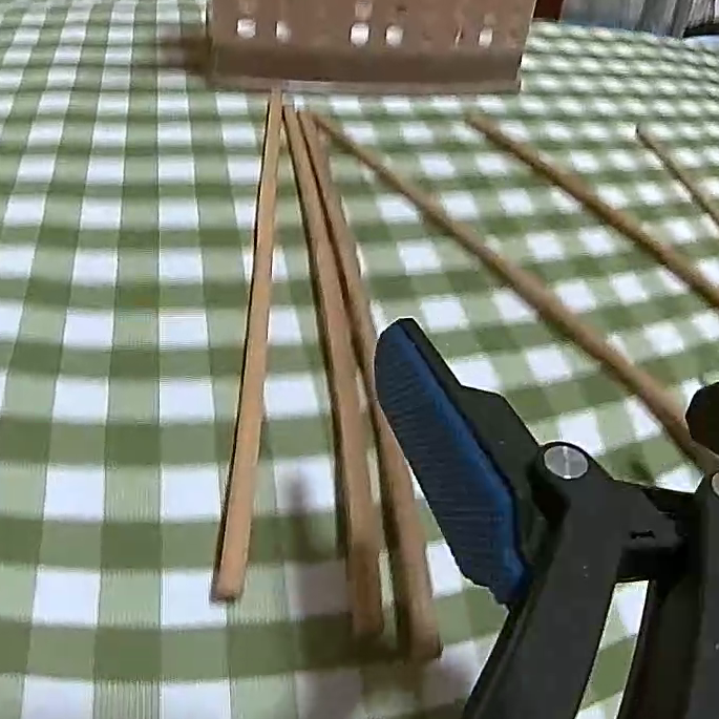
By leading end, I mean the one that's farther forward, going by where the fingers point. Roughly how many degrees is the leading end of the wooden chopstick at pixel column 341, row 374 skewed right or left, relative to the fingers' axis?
5° right

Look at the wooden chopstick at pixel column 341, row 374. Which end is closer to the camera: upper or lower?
The lower end

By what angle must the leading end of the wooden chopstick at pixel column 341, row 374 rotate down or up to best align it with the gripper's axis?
Turn it 18° down

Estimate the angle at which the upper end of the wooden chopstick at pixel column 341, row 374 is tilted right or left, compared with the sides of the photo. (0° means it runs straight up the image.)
8° left

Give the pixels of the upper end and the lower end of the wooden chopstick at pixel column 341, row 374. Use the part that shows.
column 292, row 110 and column 370, row 636

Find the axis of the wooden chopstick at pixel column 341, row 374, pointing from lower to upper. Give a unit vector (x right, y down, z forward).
x=-0.16, y=-0.78, z=0.61

